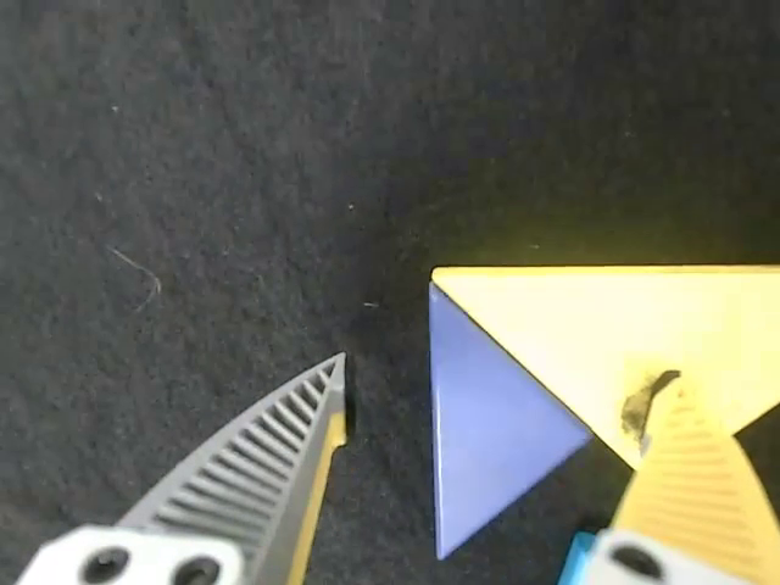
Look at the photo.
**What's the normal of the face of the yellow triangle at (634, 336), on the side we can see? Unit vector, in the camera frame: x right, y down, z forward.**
[-0.15, 0.31, -0.94]

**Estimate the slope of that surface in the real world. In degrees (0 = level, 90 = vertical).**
2°.

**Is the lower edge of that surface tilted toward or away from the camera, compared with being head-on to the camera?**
Away.

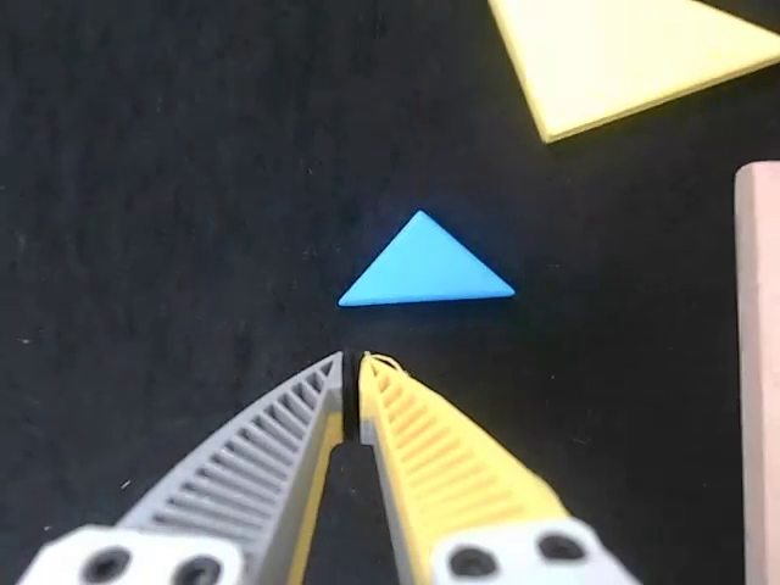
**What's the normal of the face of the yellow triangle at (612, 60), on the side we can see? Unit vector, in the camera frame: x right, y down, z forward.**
[-0.06, -0.11, -0.99]

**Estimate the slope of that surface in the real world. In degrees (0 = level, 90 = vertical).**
4°.

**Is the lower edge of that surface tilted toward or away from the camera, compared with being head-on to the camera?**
Toward.

